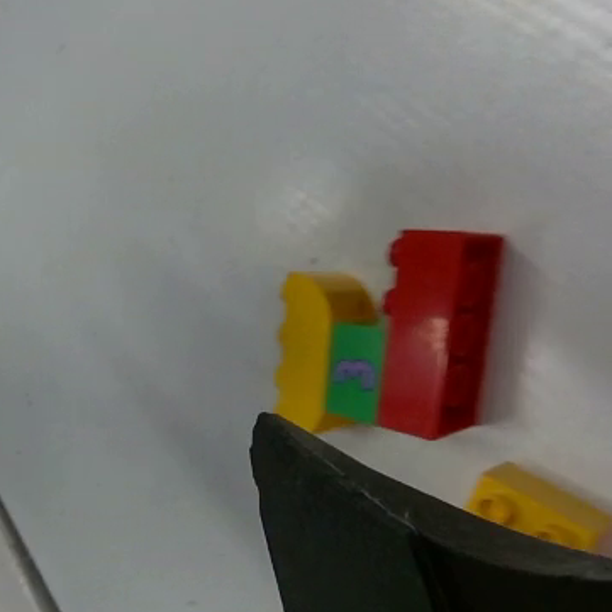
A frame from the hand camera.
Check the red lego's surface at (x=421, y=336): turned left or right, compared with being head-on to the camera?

Left

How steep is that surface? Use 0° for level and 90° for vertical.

1°

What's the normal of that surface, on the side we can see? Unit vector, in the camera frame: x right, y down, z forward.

[-0.54, 0.04, -0.84]

